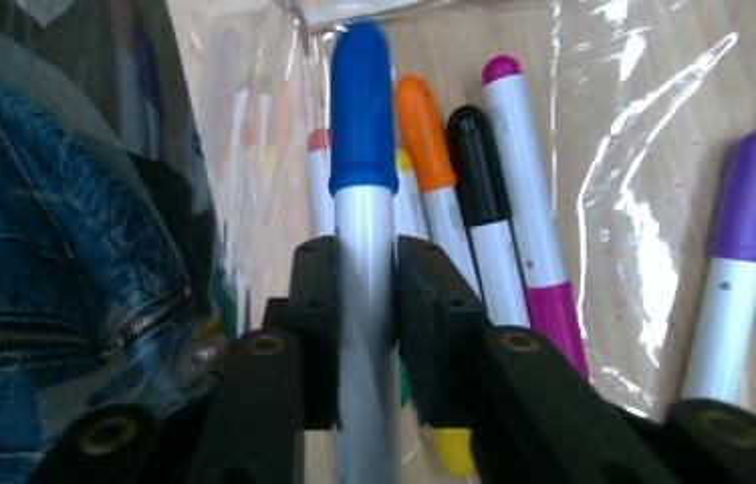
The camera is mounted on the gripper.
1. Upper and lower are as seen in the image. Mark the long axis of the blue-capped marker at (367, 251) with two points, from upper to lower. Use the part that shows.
(365, 23) and (368, 483)
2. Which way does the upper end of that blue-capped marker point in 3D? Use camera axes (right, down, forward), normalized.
[-0.01, -0.97, 0.24]
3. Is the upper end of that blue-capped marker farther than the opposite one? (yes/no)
yes
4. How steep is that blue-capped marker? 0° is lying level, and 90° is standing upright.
17°
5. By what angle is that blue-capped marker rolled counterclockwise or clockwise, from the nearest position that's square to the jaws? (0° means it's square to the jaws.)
CW by 1°
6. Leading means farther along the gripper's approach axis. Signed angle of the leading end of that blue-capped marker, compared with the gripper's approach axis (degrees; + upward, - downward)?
58
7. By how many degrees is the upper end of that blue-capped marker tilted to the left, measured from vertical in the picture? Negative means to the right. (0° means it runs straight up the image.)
0
